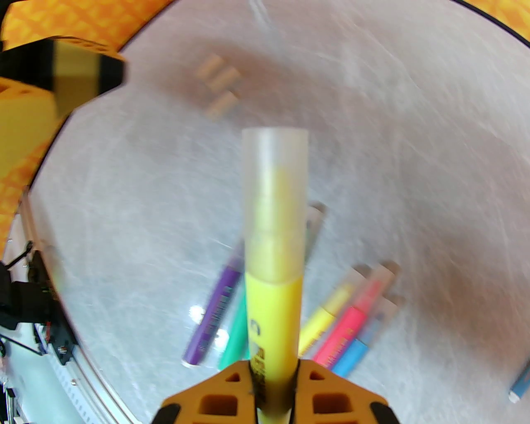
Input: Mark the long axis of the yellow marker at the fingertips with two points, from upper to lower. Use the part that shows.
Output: 274,128 and 271,423
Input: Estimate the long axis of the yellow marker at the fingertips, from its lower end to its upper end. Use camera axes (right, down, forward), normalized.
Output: (0.00, -0.99, -0.14)
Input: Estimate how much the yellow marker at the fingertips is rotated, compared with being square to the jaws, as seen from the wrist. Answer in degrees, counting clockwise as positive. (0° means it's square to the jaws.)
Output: 1
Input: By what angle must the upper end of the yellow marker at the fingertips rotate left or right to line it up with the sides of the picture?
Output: Turn it left by 1°.
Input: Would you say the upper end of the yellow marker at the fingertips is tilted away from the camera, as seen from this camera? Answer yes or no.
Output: No.
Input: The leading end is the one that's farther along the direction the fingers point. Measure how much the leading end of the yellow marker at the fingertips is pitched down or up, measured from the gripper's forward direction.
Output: Up by 74°.
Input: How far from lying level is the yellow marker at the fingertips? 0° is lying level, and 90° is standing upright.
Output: 23°.
